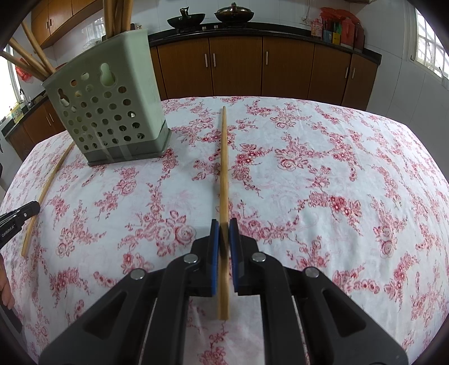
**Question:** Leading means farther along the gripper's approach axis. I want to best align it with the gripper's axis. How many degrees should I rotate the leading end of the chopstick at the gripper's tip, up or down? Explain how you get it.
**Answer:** Ends: upper (224, 106); lower (223, 320)
Axis, lower to upper (right, down, forward): [0.00, -0.77, 0.63]
Fingers: [-0.01, -0.25, 0.97]
Result: Turn it down by 36°

